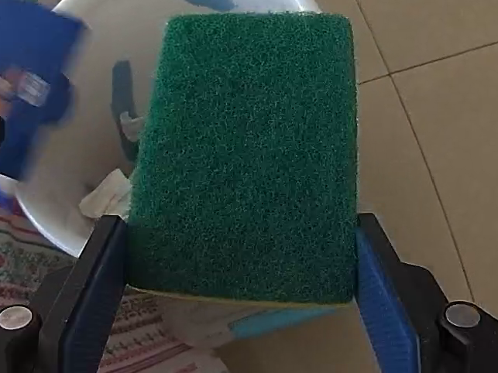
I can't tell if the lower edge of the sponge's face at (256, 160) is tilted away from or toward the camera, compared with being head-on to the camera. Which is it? Toward
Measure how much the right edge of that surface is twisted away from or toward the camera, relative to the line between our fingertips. Toward by 6 degrees
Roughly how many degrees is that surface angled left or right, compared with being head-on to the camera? Left by 4 degrees
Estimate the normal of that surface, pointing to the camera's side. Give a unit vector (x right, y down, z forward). [-0.08, -0.31, -0.95]
